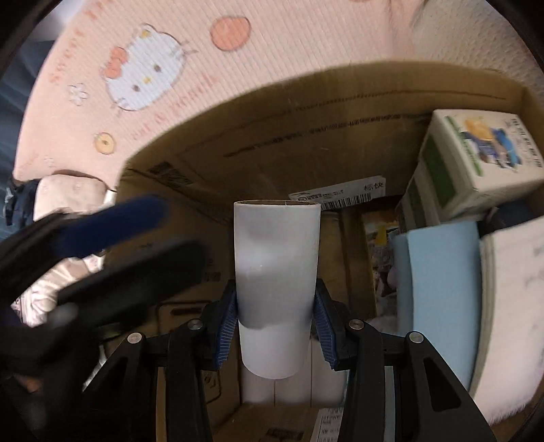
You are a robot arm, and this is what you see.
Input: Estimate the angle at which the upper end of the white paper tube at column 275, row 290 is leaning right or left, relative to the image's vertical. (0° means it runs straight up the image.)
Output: 2° right
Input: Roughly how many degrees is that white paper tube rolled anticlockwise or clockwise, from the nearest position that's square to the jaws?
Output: 2° clockwise
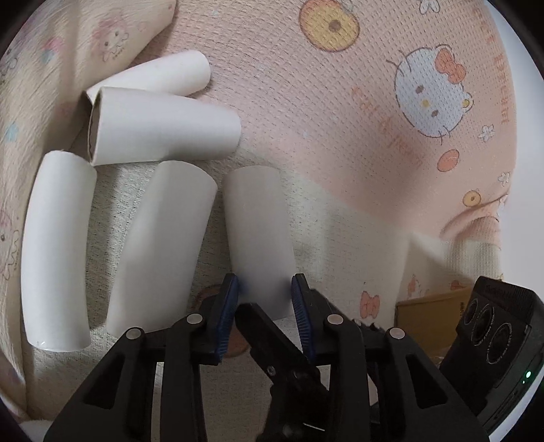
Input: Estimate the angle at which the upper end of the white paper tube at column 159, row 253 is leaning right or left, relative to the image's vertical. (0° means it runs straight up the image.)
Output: 18° right
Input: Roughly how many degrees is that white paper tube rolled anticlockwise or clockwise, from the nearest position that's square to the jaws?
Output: 15° clockwise
